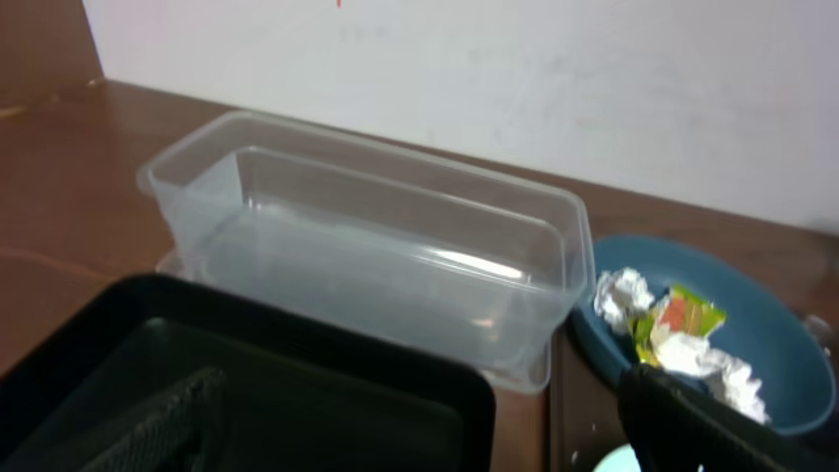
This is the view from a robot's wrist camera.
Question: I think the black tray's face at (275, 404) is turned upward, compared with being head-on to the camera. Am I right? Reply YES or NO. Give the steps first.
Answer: Normal (right, down, forward): (0.15, -0.77, -0.62)
Result: YES

